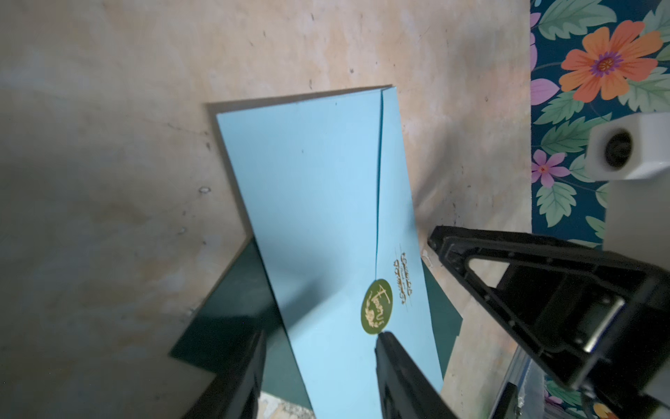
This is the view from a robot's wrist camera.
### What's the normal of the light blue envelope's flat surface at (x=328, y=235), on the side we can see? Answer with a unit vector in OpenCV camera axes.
x=0.65, y=0.06, z=-0.76

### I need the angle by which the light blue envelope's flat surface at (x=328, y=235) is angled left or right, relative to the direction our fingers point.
40 deg right.

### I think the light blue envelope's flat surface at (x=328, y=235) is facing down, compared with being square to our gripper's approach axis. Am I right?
No.

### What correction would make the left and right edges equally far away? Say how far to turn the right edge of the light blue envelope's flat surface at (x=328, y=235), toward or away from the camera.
Turn it 39 deg toward the camera.

